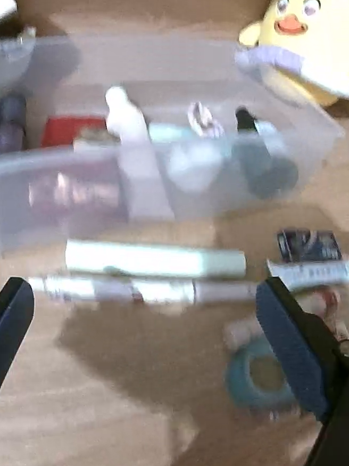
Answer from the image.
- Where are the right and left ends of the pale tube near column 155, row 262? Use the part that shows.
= column 246, row 266 and column 64, row 254
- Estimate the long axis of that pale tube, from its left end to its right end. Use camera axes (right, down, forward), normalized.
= [0.98, 0.08, 0.19]
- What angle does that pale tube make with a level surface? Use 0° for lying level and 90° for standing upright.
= 0 degrees
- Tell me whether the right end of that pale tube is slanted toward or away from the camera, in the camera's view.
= away from the camera
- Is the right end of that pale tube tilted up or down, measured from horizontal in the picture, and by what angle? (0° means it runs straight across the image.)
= 4 degrees down
